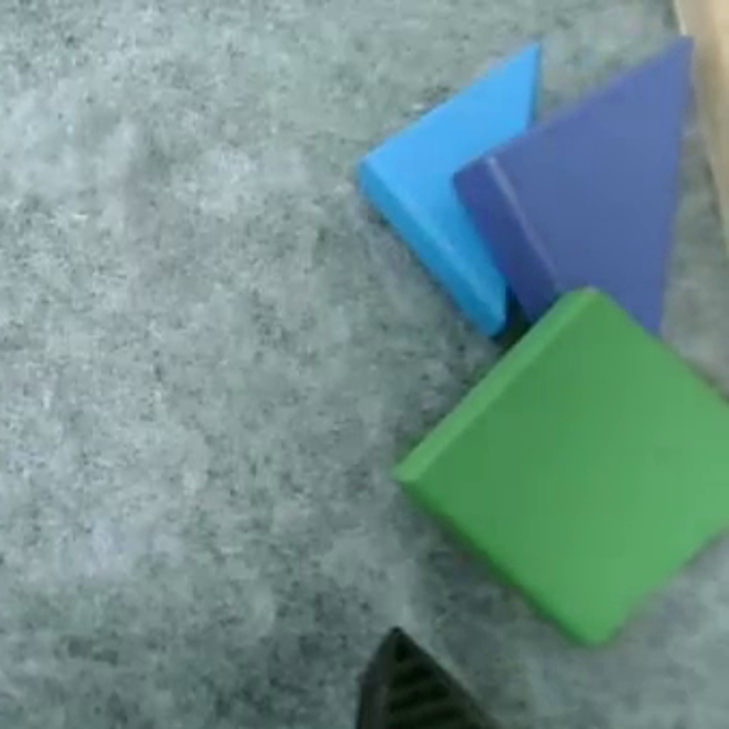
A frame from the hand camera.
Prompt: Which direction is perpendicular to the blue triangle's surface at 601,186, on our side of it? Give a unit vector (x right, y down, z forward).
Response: x=0.40, y=-0.24, z=-0.89

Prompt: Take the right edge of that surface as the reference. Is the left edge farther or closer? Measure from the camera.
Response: Closer.

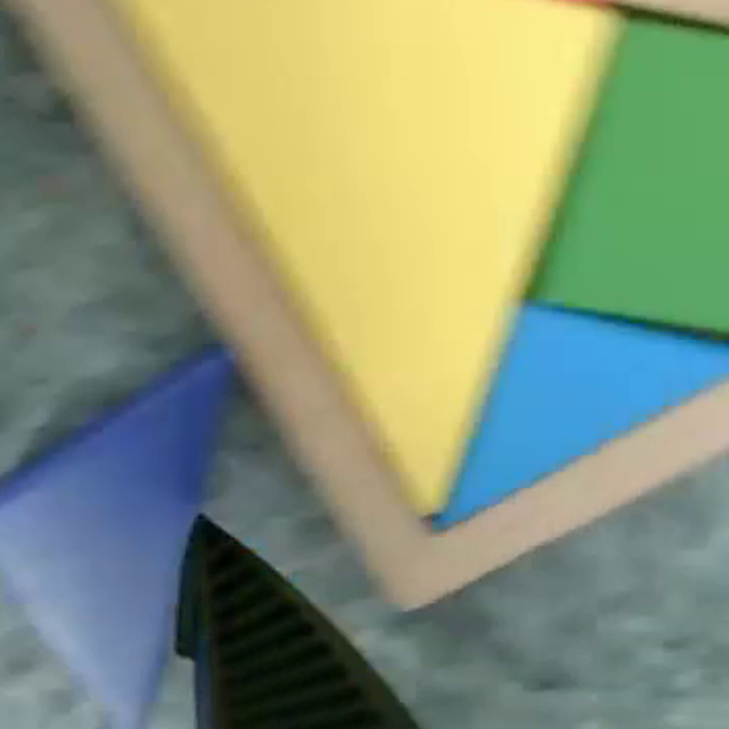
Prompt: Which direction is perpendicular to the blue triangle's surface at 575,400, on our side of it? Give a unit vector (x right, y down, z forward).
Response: x=0.23, y=0.28, z=-0.93

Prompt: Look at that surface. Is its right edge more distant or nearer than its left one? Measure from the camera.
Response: More distant.

